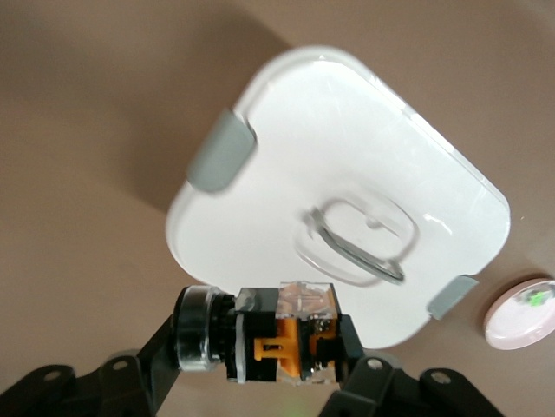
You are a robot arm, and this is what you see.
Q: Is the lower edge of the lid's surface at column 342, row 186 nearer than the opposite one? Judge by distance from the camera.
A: no
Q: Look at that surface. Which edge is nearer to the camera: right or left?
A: left
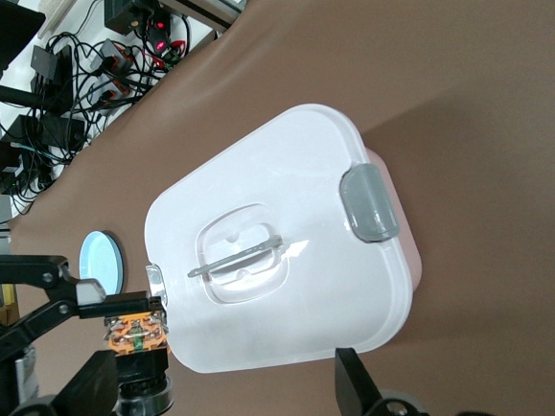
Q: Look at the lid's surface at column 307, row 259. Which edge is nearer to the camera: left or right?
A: right
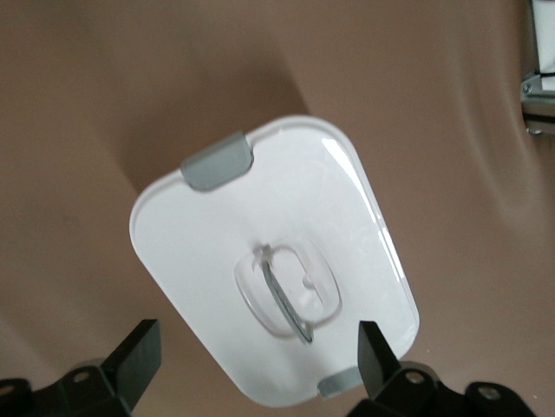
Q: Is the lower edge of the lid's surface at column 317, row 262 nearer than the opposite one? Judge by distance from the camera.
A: no
